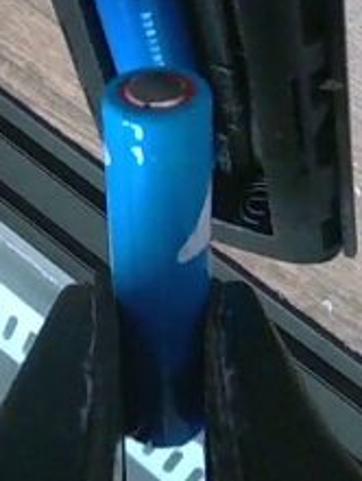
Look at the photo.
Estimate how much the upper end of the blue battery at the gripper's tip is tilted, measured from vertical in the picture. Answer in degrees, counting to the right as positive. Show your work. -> Ends: upper (160, 70); lower (162, 445)
Result: 0
